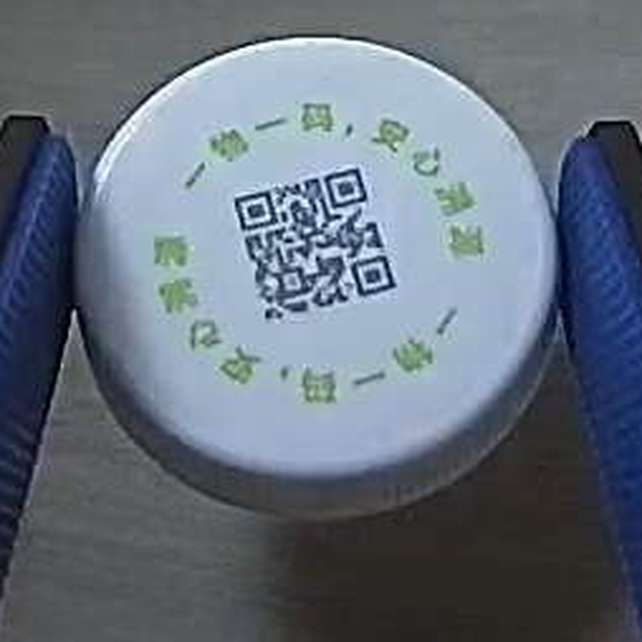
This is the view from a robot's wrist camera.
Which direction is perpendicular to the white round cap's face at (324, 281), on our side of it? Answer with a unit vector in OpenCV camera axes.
(-0.05, -0.31, -0.95)
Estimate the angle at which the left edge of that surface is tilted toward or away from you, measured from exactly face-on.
Away by 3 deg.
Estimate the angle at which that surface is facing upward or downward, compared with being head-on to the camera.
Up by 20 deg.
